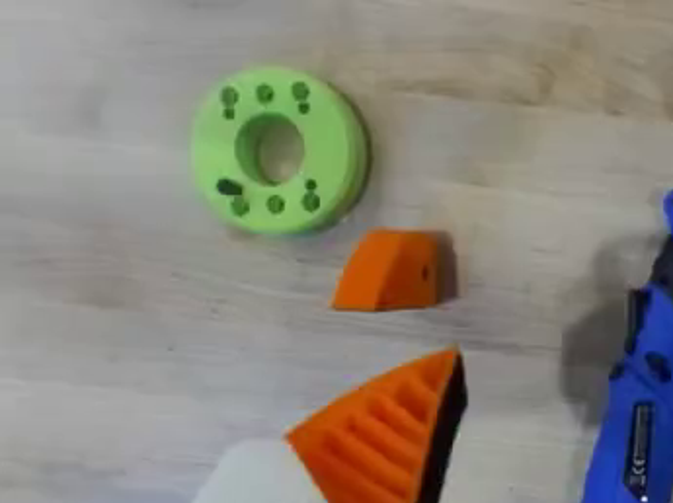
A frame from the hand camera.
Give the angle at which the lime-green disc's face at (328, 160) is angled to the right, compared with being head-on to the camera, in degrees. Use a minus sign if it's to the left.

-25

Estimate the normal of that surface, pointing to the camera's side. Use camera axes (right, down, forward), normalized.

(-0.41, -0.03, -0.91)

